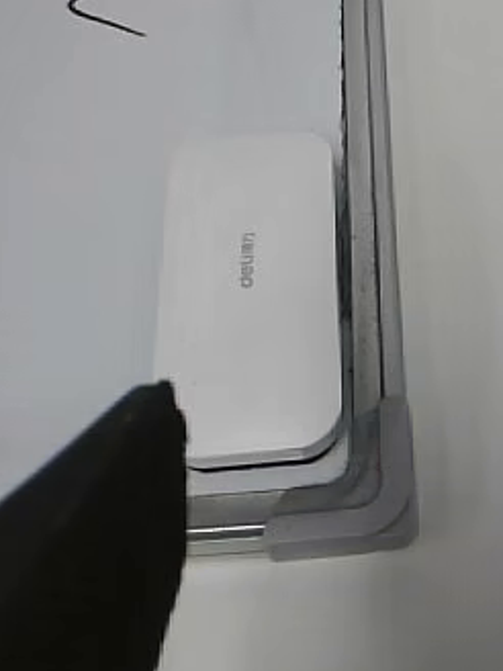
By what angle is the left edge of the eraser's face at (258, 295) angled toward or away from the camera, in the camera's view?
away by 13°
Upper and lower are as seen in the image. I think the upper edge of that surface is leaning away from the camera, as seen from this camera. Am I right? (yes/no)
yes
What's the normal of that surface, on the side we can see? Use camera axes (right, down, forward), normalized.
[-0.19, -0.51, -0.84]
